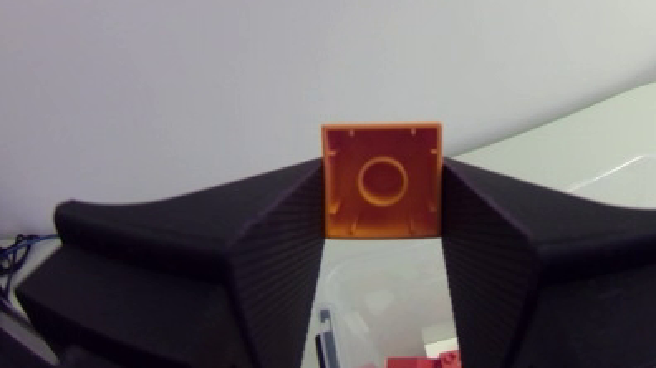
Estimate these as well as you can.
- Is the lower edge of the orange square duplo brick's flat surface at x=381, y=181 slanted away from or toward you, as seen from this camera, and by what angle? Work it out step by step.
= Normal (right, down, forward): (-0.17, 0.21, -0.96)
Result: 12 degrees away
